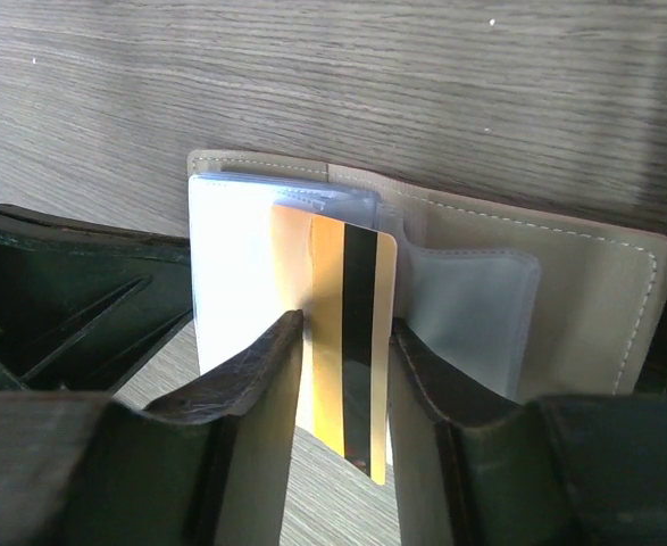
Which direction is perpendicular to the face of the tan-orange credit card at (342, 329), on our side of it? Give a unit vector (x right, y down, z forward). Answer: x=-0.56, y=0.30, z=-0.77
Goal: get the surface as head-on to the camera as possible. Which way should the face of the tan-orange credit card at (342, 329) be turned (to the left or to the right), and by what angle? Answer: turn it right by 36 degrees
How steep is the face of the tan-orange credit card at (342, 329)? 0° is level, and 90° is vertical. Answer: 1 degree
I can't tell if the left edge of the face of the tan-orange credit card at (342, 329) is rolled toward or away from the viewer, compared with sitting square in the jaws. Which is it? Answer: away
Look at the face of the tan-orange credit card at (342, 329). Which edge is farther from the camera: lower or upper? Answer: lower
